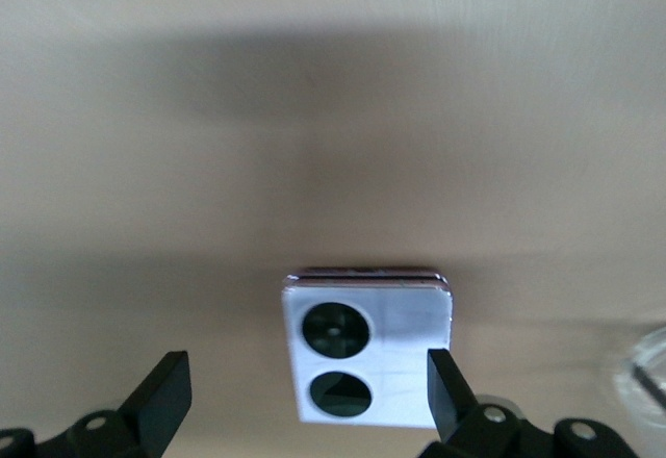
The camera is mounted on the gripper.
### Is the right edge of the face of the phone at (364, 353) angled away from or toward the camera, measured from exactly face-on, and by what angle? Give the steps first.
Normal (right, down, forward): [-0.11, 0.42, -0.90]
Result: 4° toward the camera

